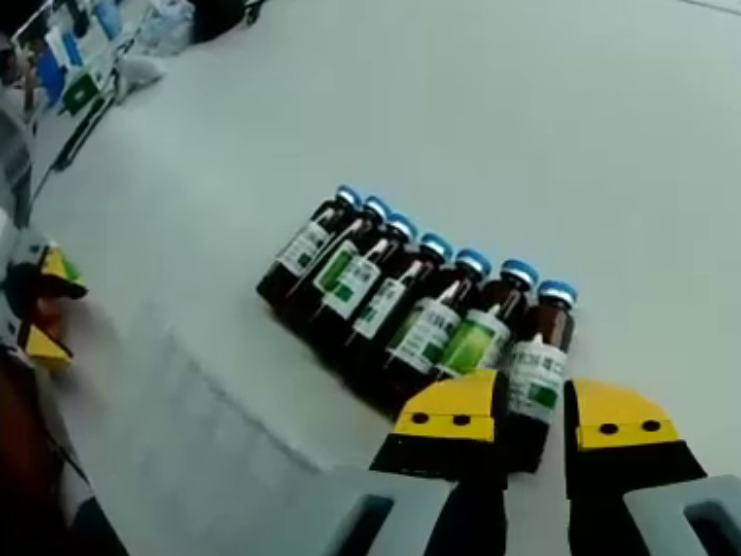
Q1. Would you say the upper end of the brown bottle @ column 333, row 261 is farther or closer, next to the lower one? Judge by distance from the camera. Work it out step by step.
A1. Ends: upper column 384, row 203; lower column 284, row 321
Axis, lower to upper (right, down, forward): x=0.63, y=-0.76, z=0.18
Result: Farther.

